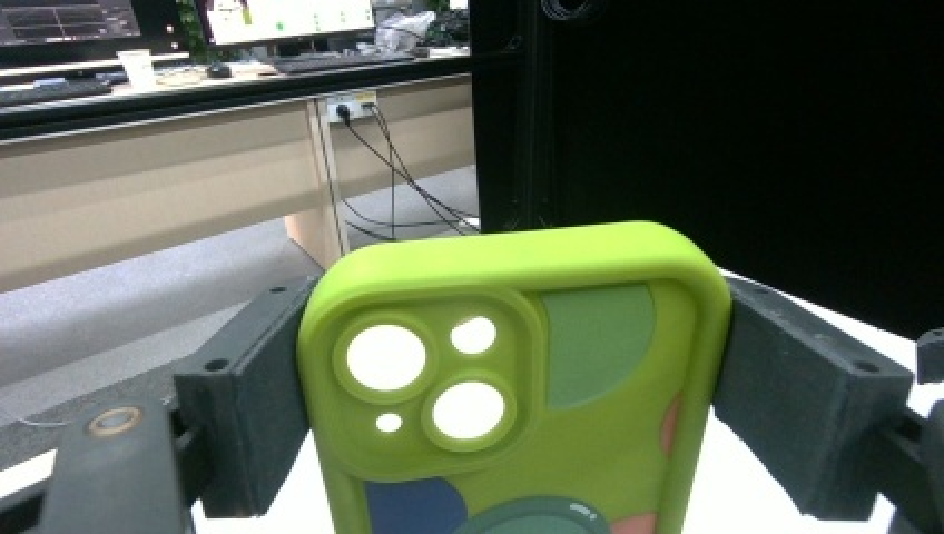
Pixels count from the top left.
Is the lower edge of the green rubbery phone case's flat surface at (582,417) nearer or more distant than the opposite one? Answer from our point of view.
More distant

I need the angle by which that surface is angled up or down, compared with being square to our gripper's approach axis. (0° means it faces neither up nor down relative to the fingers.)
1° down

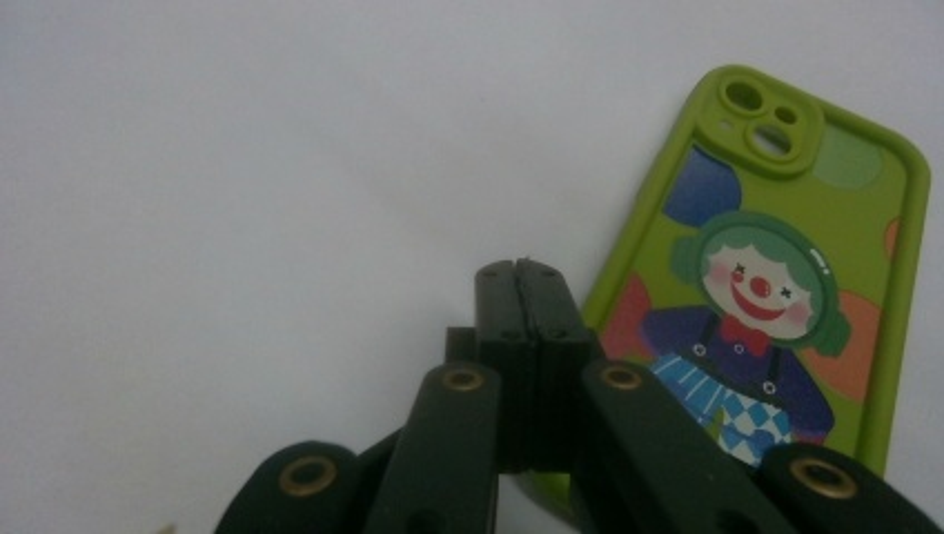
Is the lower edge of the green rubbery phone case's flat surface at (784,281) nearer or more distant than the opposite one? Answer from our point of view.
Nearer

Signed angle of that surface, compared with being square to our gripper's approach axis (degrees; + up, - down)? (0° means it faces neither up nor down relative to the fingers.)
43

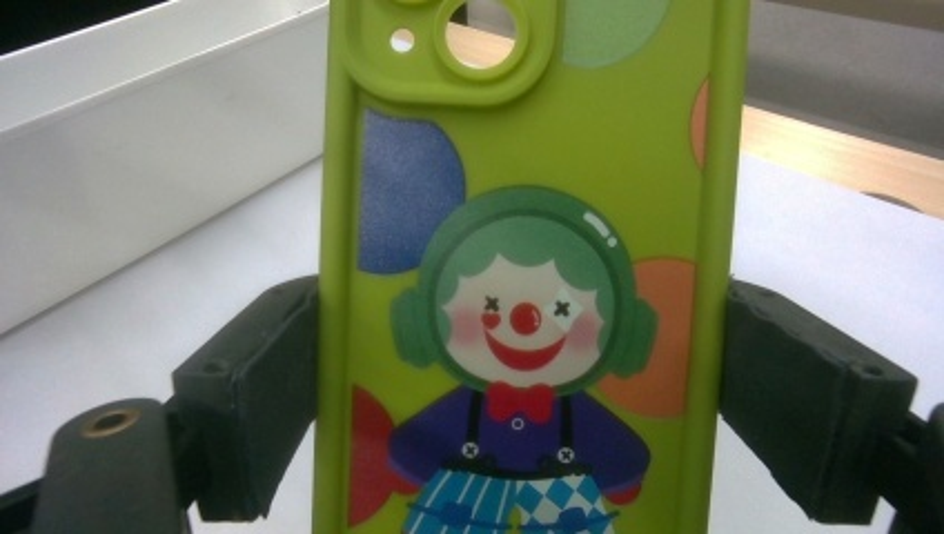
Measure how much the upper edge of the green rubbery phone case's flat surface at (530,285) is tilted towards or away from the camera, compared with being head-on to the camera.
5° towards the camera

